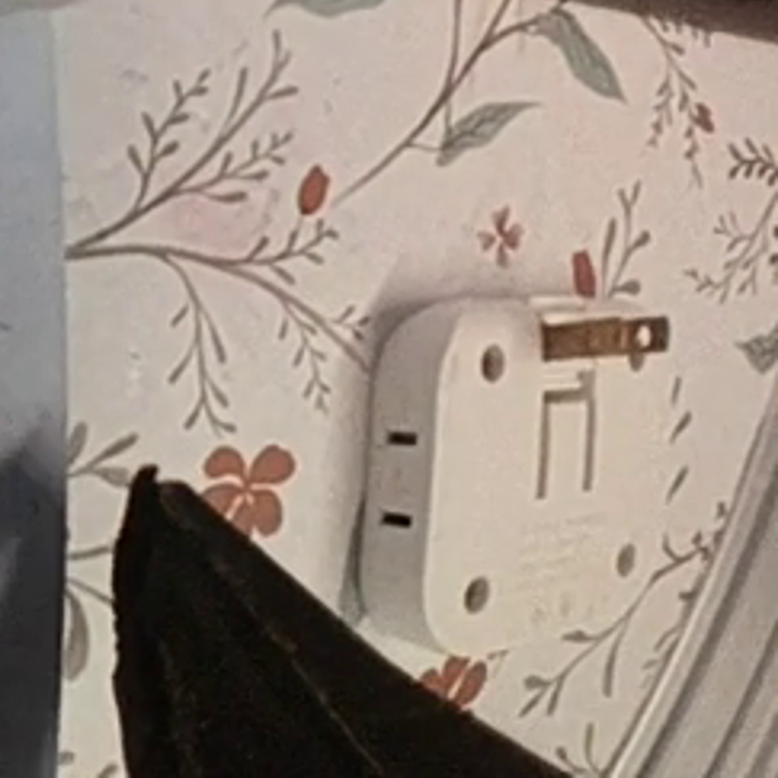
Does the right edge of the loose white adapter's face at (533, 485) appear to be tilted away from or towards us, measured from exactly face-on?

Away from us

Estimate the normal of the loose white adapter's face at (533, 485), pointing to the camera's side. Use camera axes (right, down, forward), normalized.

[0.66, 0.02, -0.75]

